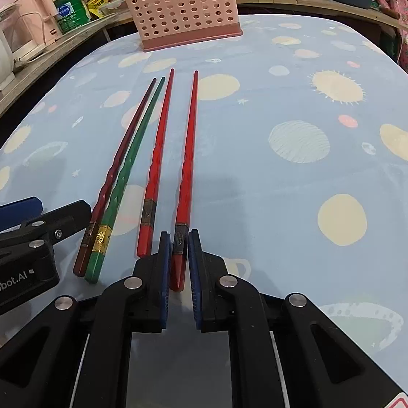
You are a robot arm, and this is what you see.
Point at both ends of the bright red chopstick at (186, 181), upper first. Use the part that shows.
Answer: (196, 71) and (175, 291)
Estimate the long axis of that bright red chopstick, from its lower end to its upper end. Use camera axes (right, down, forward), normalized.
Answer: x=0.03, y=-0.85, z=0.52
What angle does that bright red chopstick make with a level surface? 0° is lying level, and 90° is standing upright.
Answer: 1 degree
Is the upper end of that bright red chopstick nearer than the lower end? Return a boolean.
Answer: false
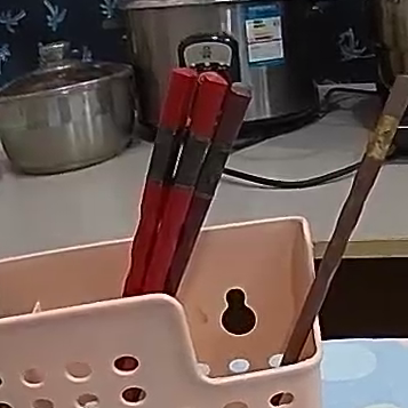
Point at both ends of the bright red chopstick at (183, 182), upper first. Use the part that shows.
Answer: (219, 73) and (149, 293)
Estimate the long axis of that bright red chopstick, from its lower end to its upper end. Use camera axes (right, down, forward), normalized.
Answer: x=0.29, y=-0.89, z=-0.35
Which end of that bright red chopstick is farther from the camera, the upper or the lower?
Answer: lower
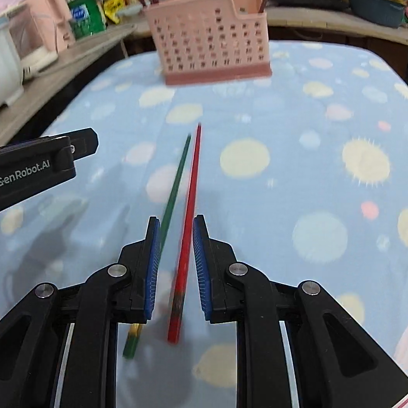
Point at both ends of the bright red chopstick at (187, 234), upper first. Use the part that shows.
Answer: (199, 123) and (172, 343)
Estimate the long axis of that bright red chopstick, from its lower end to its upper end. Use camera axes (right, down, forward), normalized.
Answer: x=0.06, y=-0.82, z=0.56
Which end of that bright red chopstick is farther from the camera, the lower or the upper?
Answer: upper
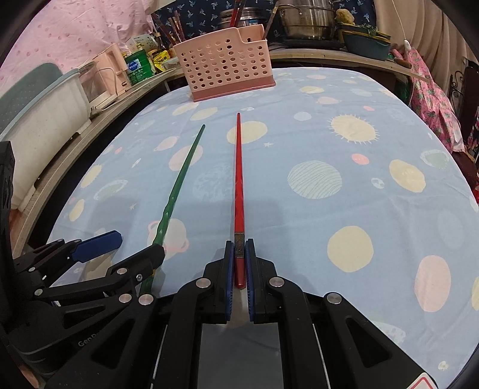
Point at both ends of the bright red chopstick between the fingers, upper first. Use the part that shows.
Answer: (238, 112) and (239, 288)
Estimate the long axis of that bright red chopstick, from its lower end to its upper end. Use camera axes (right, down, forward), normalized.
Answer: x=-0.01, y=-0.74, z=0.68
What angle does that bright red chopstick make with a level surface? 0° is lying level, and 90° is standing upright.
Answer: 2 degrees
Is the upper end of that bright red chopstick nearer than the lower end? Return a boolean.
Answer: false
